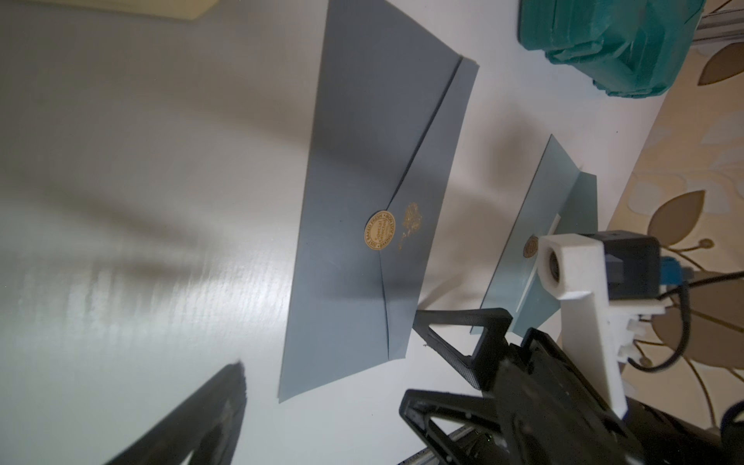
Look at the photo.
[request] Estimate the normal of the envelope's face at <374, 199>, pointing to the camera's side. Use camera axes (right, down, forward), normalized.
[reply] (0.56, 0.32, -0.77)
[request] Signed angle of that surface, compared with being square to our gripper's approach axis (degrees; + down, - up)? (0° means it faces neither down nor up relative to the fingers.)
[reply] -4
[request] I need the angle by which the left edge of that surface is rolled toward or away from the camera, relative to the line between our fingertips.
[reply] Toward by 34°
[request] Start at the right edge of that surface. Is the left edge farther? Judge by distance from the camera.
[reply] No
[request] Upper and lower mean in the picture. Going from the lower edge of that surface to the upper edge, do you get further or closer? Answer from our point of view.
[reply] Closer
